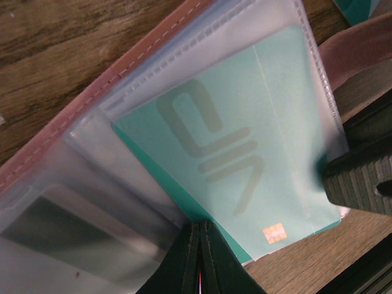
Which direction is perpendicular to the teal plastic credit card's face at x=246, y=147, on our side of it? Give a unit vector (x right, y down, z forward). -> [0.19, 0.41, -0.89]
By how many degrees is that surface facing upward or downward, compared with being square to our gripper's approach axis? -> 1 degree down
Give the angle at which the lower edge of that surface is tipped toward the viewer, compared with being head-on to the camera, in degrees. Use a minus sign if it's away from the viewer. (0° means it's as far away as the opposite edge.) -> -27
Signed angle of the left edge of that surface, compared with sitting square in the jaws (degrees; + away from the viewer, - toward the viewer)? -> -12
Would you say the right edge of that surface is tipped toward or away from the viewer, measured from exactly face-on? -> away
